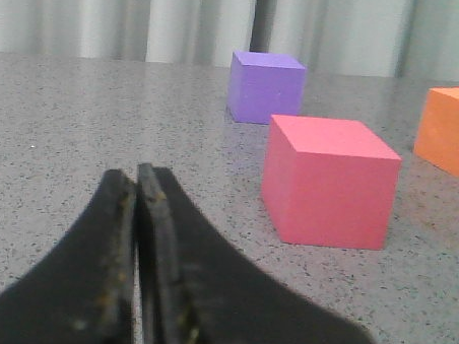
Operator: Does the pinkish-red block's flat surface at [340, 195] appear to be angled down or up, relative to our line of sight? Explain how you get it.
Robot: Normal (right, down, forward): x=0.11, y=0.44, z=-0.89
Result: Down
